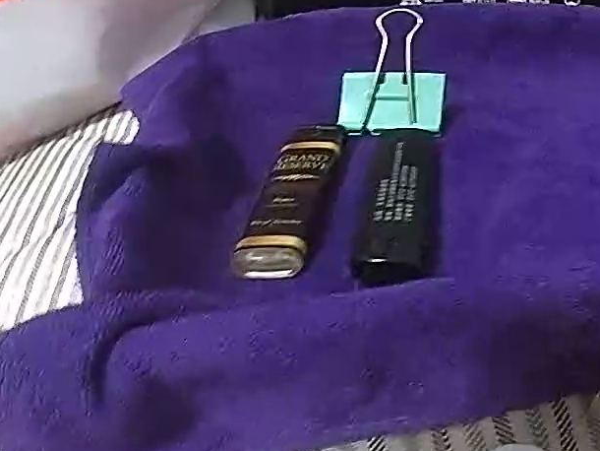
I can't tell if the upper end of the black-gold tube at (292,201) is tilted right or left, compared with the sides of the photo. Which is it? Right
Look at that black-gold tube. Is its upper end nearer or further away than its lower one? Further away
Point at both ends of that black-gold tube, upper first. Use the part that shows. (327,121) and (262,284)
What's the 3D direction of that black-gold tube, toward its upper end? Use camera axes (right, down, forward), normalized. x=0.21, y=-0.63, z=0.74
